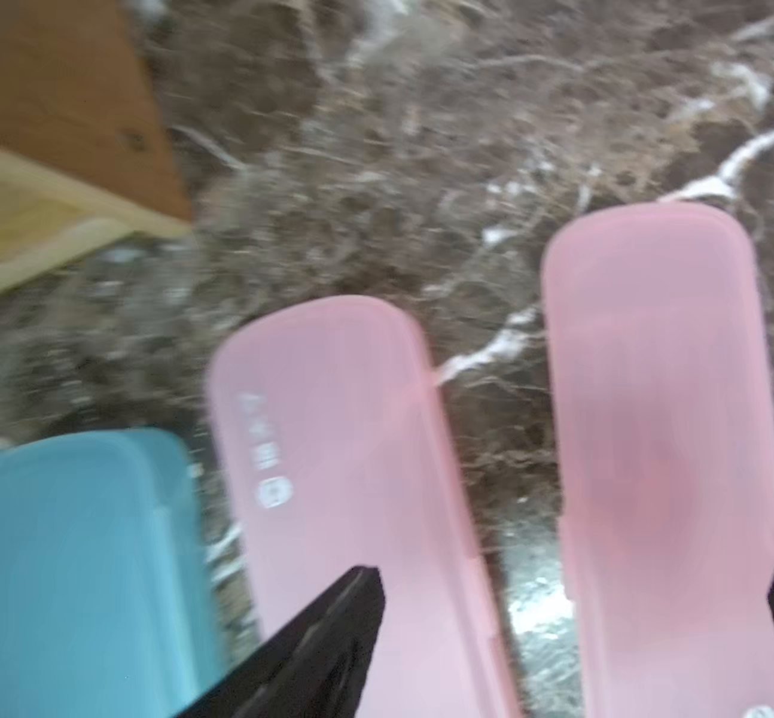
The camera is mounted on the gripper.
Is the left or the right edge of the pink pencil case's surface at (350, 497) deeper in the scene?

left

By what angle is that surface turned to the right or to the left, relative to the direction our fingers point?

0°

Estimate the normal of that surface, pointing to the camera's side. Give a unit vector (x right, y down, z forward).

x=-0.42, y=-0.02, z=-0.91

